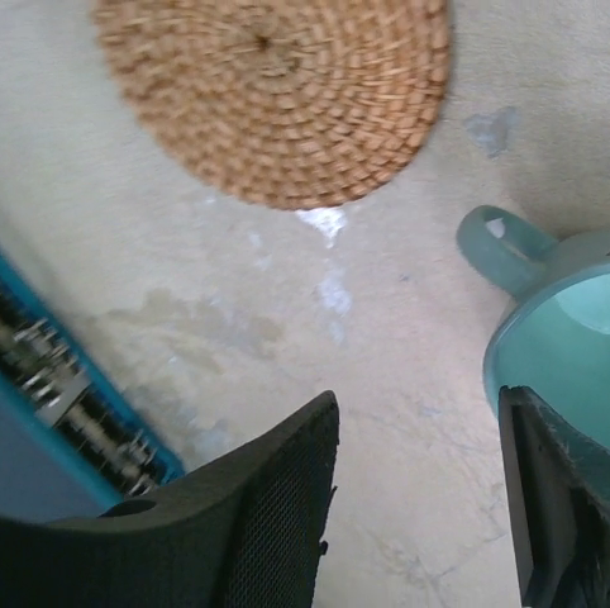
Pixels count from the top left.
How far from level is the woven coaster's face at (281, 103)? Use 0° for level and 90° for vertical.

1°

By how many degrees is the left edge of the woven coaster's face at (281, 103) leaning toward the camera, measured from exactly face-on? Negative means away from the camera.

-18

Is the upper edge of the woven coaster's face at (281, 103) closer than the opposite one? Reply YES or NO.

YES

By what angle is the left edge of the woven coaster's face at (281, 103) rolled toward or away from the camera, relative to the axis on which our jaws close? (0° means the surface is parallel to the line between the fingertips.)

2° away

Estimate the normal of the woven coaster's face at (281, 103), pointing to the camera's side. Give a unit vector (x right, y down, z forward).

[-0.25, 0.58, -0.77]

